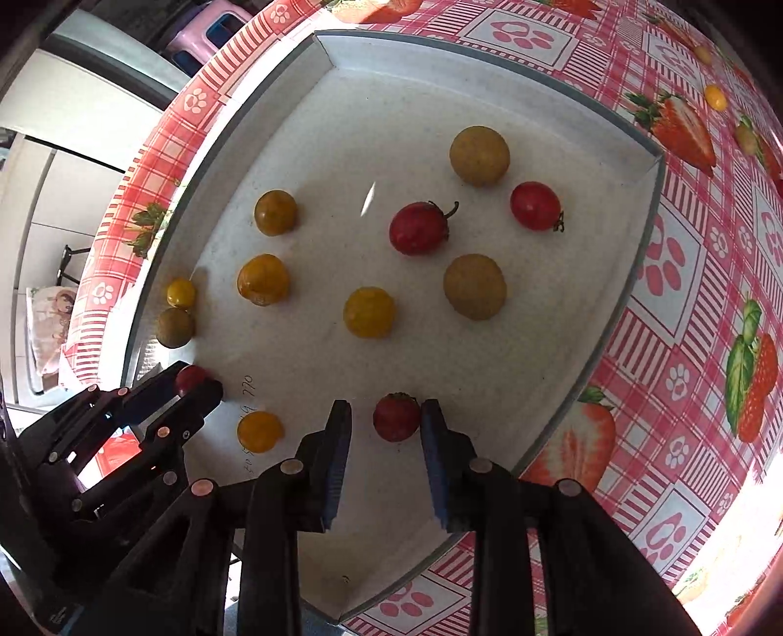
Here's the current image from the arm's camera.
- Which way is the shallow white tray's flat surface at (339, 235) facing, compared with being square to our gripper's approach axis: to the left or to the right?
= left
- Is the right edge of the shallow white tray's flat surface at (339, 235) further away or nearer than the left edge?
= nearer
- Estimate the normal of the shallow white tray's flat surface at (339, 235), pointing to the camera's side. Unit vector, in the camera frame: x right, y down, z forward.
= [-0.23, -0.06, -0.97]
